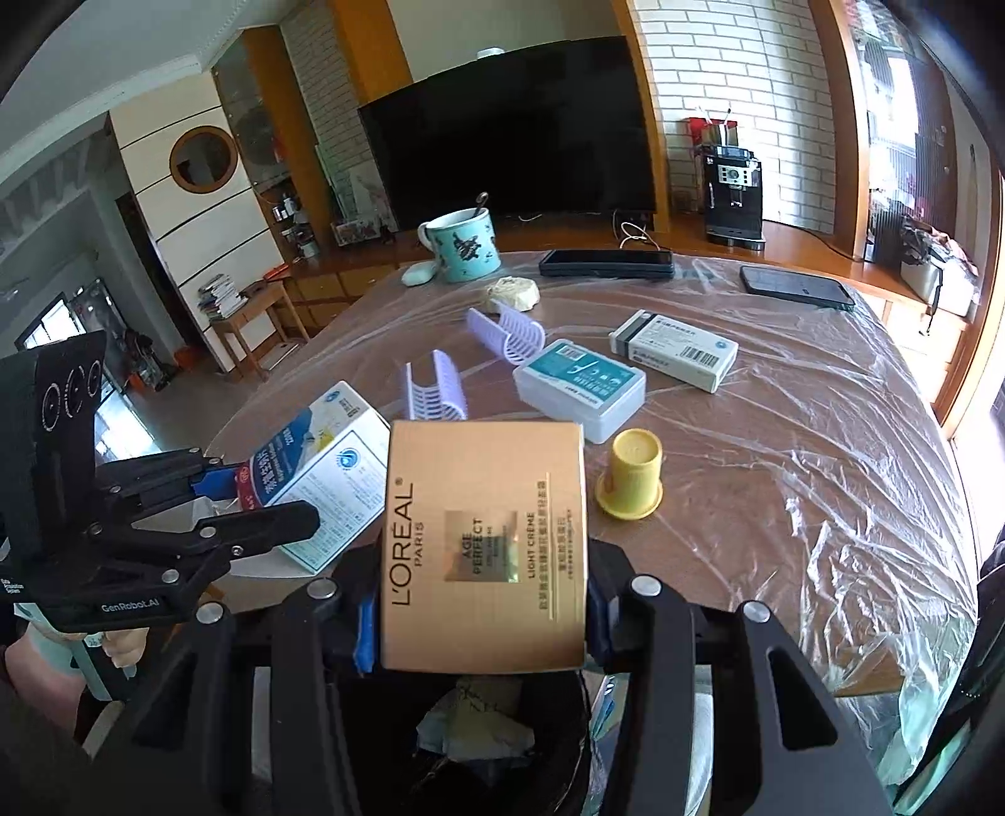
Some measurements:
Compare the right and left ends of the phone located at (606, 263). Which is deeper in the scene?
The left end.
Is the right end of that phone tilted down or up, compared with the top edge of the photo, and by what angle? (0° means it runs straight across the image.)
2° down.
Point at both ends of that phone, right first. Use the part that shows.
(674, 267) and (538, 262)
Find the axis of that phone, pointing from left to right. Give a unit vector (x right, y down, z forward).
x=0.89, y=0.13, z=-0.43
